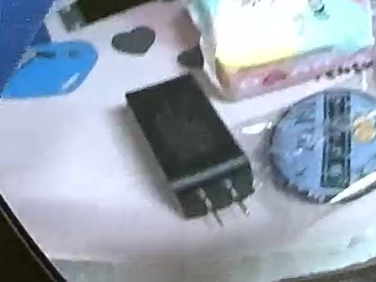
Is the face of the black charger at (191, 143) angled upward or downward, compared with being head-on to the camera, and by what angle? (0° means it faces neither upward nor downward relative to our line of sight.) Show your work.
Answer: Normal (right, down, forward): (-0.11, -0.49, -0.86)
Result: Upward by 30°
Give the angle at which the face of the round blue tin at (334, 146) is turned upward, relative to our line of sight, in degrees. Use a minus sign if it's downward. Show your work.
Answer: Normal (right, down, forward): (-0.18, -0.49, -0.86)
Result: 28
